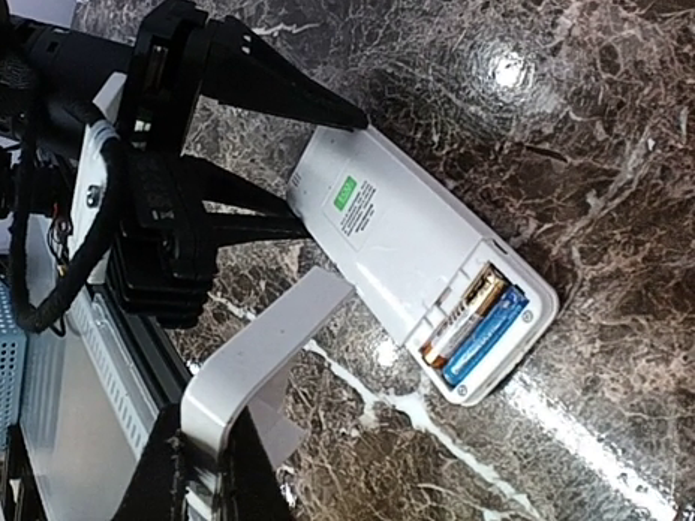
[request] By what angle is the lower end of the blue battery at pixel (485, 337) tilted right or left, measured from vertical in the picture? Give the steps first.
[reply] Ends: lower (446, 380); upper (521, 291)
Result: Left by 40 degrees.
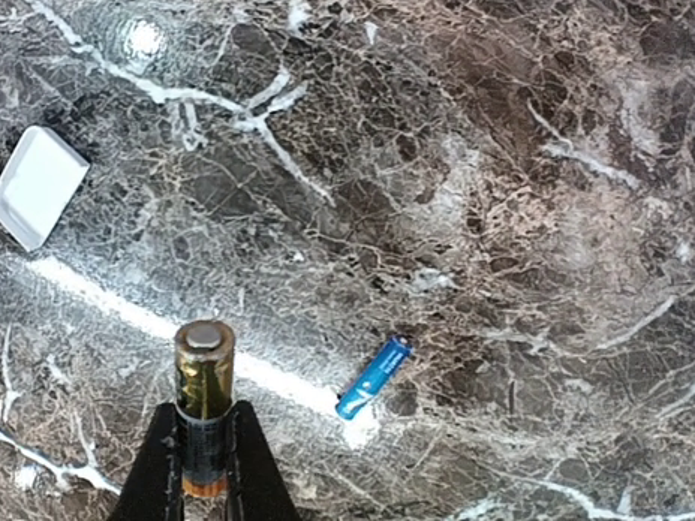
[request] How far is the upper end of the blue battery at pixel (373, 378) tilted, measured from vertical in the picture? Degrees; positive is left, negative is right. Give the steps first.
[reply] Ends: upper (405, 339); lower (340, 416)
Result: -40
